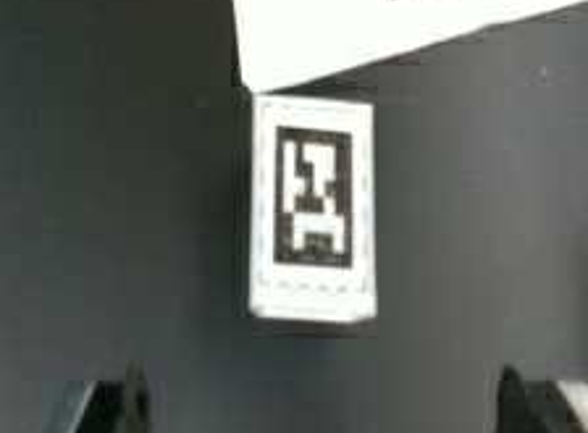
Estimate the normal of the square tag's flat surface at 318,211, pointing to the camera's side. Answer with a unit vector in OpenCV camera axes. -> [0.05, -0.16, -0.99]
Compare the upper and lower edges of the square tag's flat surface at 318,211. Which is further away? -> the upper edge
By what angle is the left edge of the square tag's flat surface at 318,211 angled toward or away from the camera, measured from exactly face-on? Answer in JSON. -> {"direction": "toward", "degrees": 6}
